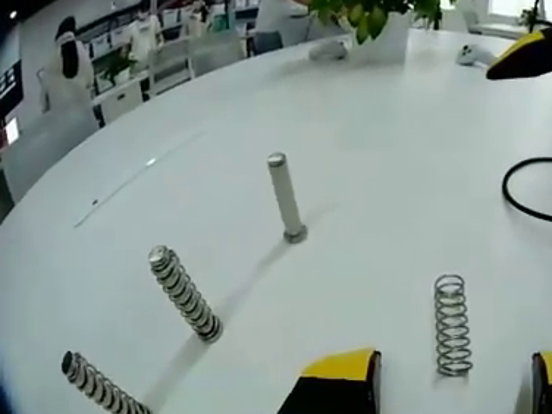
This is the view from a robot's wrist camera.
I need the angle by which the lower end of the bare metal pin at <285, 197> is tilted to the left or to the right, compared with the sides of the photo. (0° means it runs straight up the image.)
to the right by 15 degrees
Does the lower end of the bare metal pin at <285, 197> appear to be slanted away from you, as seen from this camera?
yes
